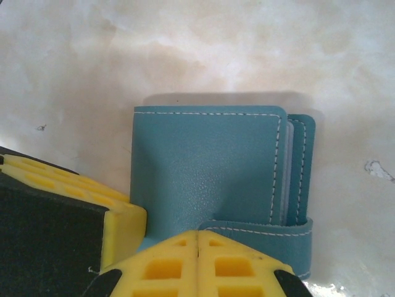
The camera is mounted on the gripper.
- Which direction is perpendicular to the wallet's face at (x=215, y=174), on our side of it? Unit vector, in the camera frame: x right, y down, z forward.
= (-0.35, 0.01, -0.94)
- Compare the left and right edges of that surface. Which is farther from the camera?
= the left edge
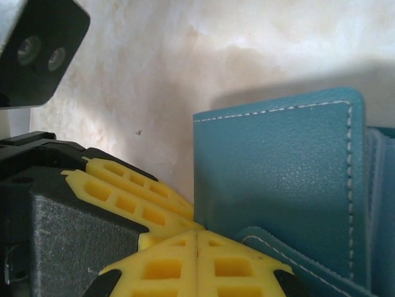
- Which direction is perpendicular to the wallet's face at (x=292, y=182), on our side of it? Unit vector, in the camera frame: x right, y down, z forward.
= (-0.79, 0.04, -0.62)
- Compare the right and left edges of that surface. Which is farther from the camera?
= the left edge
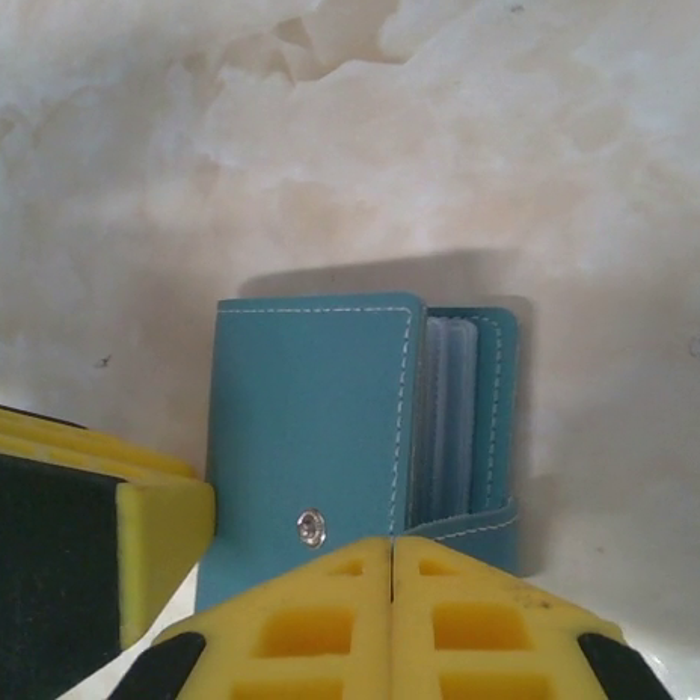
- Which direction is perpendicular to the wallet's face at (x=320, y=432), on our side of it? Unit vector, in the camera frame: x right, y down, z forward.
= (-0.69, -0.05, -0.73)
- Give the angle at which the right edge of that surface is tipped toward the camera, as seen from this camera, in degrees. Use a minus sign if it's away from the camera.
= 46
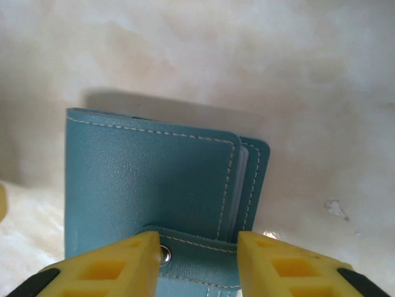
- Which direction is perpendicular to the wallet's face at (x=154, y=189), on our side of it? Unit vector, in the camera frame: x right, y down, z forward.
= (-0.15, 0.17, -0.97)
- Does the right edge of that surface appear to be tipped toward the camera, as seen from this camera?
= yes
